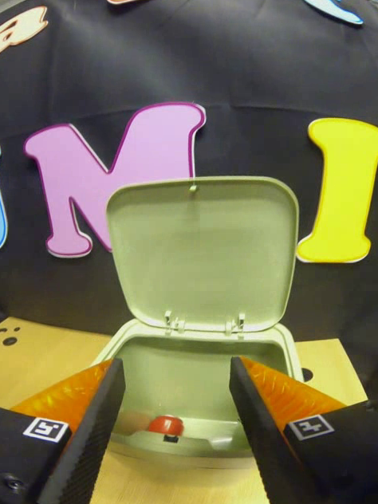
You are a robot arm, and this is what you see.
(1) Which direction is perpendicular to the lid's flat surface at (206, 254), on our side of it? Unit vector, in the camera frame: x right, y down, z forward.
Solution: [-0.18, 0.37, -0.91]
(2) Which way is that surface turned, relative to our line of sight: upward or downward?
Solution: Down
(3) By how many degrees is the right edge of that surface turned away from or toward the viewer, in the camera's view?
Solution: 8 deg toward
